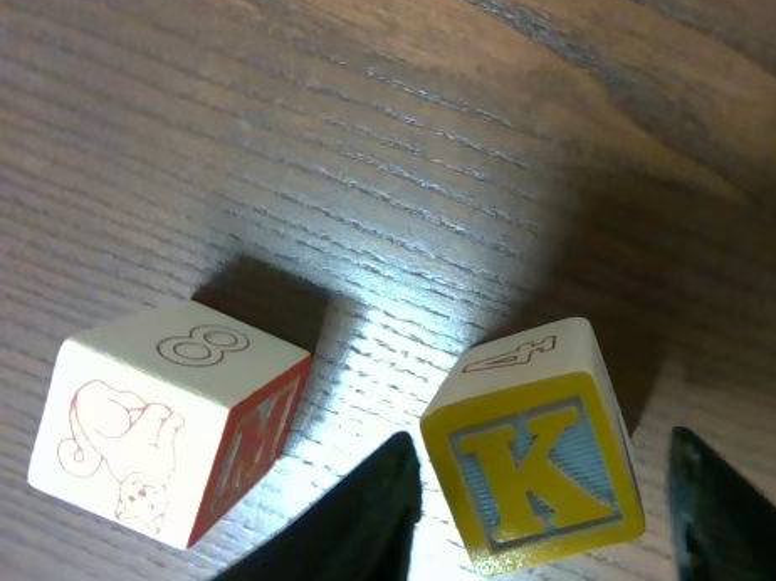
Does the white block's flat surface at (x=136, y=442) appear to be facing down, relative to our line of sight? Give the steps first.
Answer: Normal (right, down, forward): [-0.31, 0.19, -0.93]
Result: yes
